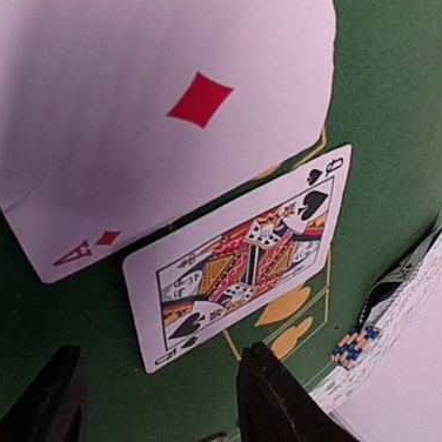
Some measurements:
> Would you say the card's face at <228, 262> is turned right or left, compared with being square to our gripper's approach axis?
right
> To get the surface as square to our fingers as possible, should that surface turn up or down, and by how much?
turn it up by 6 deg
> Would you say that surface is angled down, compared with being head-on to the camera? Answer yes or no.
yes
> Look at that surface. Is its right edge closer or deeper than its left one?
deeper
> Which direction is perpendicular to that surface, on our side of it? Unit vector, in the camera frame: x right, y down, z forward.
(0.59, 0.55, -0.59)
